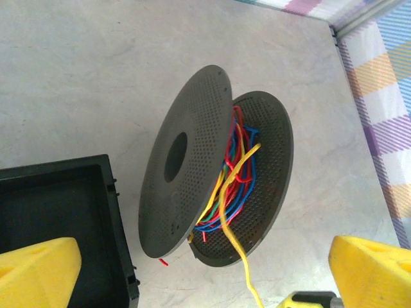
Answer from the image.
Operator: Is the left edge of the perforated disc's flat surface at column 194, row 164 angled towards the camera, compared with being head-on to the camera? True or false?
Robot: false
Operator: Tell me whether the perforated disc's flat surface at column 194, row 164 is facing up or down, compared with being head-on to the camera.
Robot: up
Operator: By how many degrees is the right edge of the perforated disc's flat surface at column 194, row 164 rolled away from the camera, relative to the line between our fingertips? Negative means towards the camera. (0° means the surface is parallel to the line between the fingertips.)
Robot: -57
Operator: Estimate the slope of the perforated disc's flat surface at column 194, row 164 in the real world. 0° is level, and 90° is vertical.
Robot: 87 deg
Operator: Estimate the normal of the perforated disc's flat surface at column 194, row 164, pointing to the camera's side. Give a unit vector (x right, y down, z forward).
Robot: (-0.83, -0.29, -0.47)
